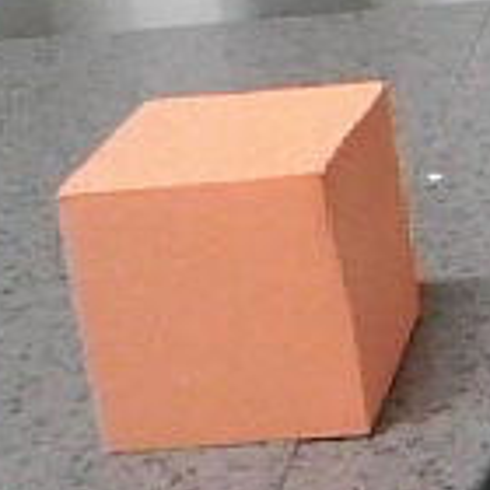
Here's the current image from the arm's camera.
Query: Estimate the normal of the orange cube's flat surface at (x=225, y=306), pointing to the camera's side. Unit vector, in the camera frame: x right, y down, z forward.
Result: (-0.23, 0.39, -0.89)
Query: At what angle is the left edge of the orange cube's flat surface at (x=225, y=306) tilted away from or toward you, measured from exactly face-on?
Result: 15 degrees away.
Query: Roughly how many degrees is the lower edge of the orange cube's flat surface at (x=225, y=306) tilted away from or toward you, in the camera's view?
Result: 26 degrees away.
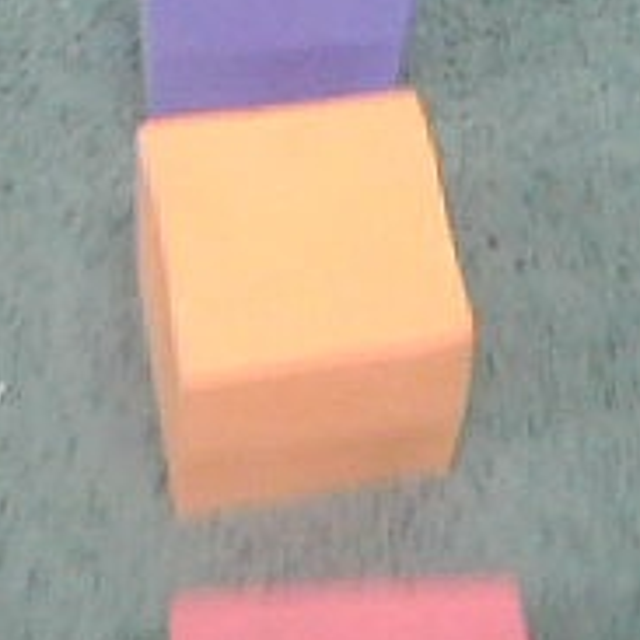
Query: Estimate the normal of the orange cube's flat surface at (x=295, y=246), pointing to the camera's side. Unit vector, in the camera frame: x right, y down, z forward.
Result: (0.06, -0.48, -0.87)
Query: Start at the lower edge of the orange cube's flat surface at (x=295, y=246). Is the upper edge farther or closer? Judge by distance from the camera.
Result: Farther.
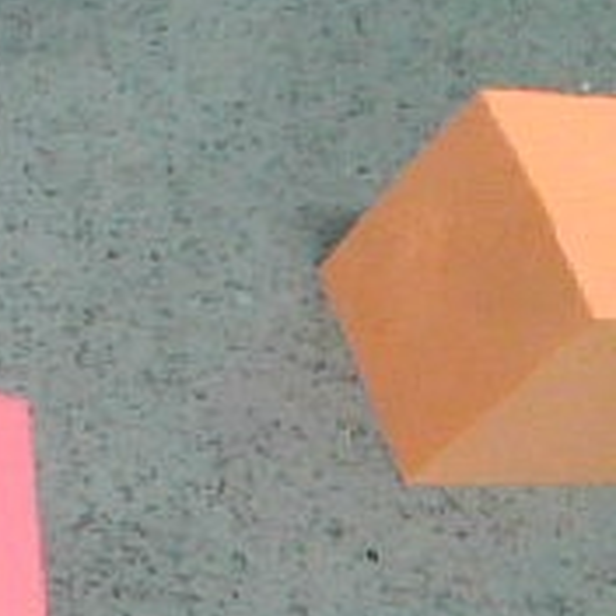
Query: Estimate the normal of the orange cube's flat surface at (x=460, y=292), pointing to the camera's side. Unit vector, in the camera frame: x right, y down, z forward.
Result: (-0.82, -0.02, -0.58)
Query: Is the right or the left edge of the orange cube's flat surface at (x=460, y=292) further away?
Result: Left.
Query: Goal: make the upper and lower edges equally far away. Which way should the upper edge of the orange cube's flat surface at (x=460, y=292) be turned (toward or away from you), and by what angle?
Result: Turn it 2 degrees toward me.
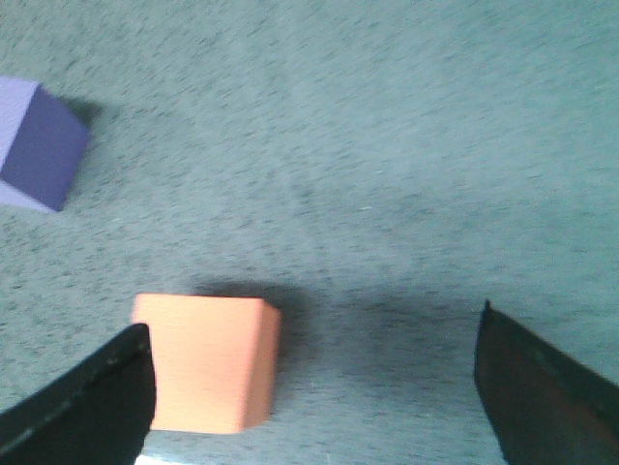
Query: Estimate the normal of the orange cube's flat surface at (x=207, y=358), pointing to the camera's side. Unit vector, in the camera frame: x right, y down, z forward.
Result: (-0.08, -0.29, -0.95)
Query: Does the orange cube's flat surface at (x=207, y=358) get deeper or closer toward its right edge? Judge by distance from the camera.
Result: Closer.
